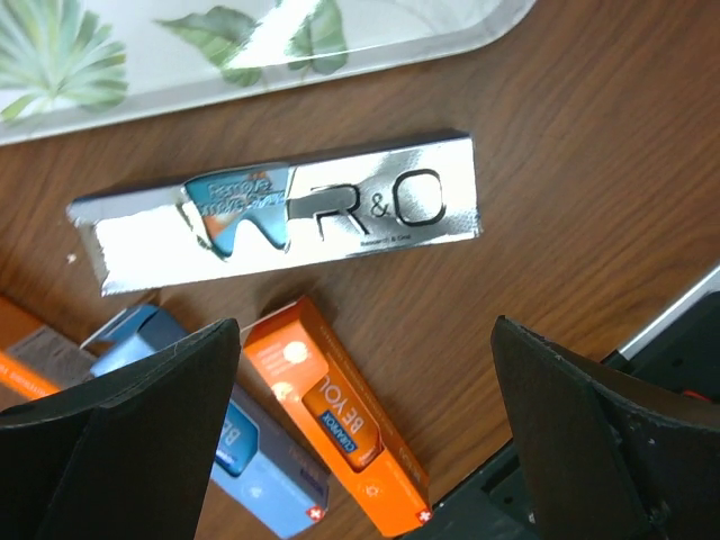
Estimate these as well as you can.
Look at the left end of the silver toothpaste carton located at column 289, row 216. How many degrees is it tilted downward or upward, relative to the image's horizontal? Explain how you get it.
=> Ends: left column 79, row 258; right column 476, row 181
Result: 11 degrees downward
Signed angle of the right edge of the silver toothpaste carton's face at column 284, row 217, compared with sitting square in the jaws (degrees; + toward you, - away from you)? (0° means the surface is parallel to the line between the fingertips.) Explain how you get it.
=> Normal (right, down, forward): [0.01, 0.30, -0.95]
Line between the fingertips: [1.00, 0.00, -0.02]
Result: -2
